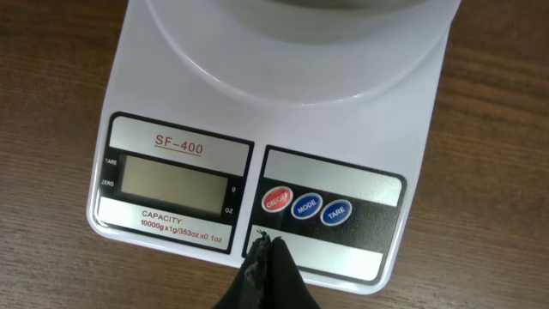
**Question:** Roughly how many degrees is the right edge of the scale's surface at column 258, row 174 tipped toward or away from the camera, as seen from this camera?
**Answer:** 4° toward

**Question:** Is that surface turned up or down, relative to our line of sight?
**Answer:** down

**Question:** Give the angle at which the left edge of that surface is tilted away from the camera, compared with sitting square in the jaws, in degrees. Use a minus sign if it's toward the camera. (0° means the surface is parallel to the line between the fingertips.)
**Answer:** 1

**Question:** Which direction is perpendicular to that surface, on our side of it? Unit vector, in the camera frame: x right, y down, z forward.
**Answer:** [-0.01, 0.07, -1.00]

